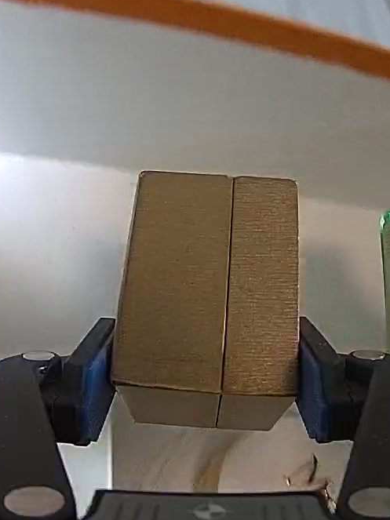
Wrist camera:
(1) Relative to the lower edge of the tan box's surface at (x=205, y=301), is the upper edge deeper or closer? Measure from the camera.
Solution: deeper
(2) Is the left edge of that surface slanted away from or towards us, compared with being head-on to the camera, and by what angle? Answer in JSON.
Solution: {"direction": "away", "degrees": 2}
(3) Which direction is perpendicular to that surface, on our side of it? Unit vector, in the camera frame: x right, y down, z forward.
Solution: (-0.05, -0.39, -0.92)
